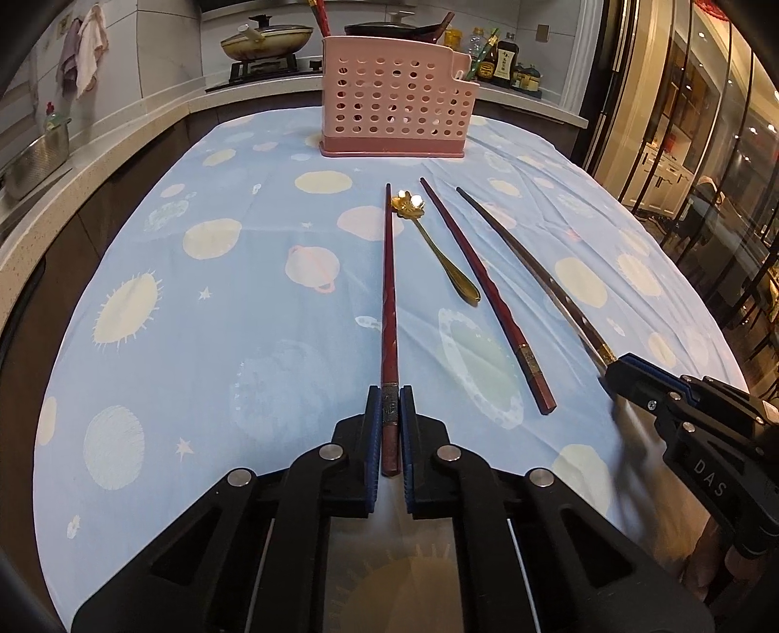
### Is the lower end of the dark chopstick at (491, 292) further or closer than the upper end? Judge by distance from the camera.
Closer.

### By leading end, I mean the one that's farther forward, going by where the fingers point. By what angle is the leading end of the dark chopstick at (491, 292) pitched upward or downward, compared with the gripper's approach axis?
36 degrees up.

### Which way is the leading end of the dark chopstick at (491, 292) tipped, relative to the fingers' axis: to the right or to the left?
Left.

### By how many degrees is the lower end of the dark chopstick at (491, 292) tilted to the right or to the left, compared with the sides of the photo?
29 degrees right.

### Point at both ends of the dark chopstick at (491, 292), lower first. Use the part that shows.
(550, 412) and (420, 178)

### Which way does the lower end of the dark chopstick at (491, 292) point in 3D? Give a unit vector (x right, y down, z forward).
[0.20, 0.76, -0.61]

